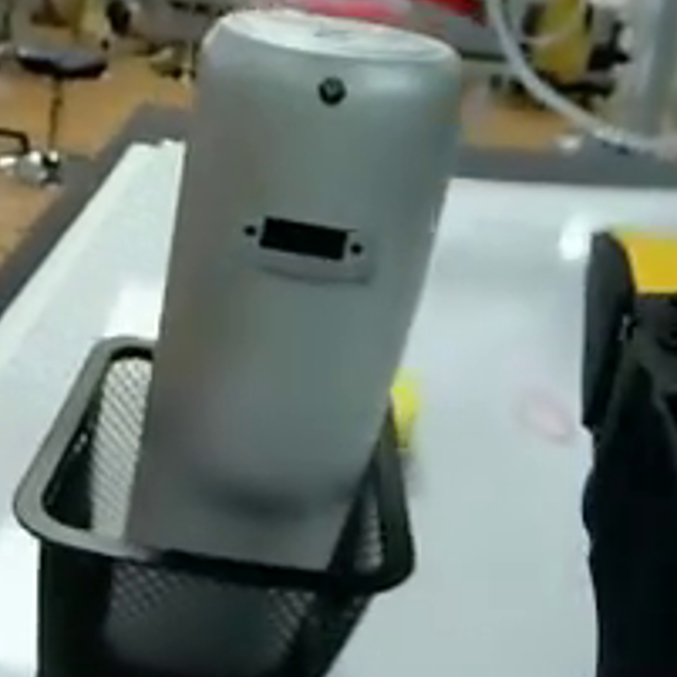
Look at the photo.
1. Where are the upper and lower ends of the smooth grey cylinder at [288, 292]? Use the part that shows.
[335, 16] and [224, 559]
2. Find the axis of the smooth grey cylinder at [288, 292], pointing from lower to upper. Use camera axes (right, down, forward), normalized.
(0.18, -0.84, -0.52)
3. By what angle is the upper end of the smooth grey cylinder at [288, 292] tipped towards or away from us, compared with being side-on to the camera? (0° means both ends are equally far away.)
33° towards
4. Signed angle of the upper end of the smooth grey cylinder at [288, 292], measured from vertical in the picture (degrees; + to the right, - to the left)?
12
